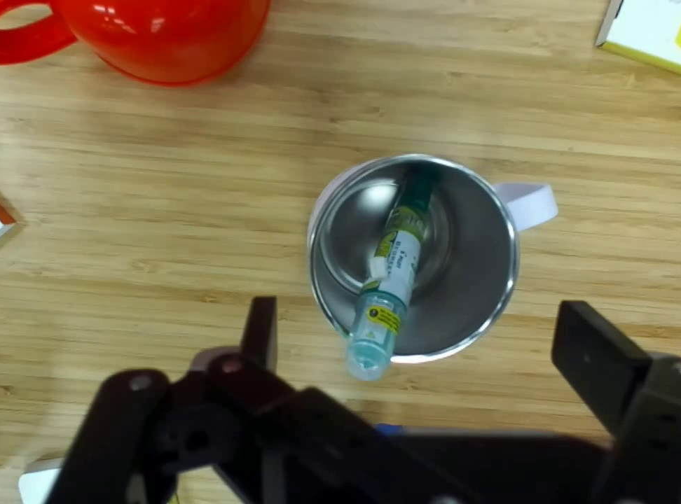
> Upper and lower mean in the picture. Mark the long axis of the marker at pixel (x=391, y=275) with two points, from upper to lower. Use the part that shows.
(x=421, y=172) and (x=361, y=379)
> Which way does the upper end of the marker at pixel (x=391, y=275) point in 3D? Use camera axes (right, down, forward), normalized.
[0.26, -0.64, 0.72]
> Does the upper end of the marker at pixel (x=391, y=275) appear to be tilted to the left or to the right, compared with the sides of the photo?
To the right.
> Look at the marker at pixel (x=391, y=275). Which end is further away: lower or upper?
The upper end.
